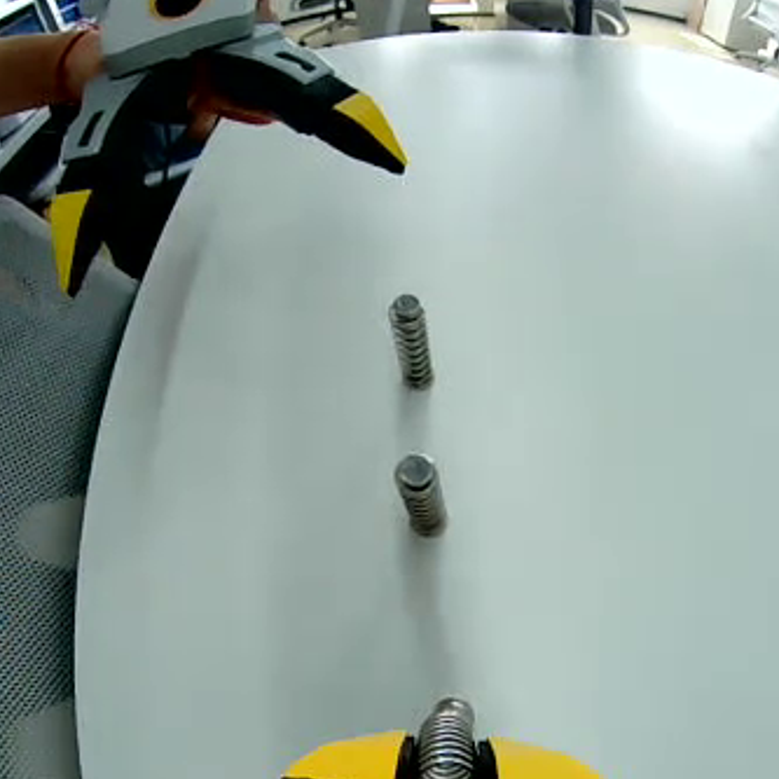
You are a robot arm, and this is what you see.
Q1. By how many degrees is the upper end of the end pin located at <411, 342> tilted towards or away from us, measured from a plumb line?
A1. 1 deg towards us.

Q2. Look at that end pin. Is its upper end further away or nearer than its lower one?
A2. Nearer.

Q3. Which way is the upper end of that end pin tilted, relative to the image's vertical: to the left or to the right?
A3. To the left.

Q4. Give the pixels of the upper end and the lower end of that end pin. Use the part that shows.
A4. <402, 294> and <420, 390>

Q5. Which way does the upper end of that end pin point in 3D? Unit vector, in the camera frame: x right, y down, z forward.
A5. x=-0.15, y=-0.52, z=-0.84

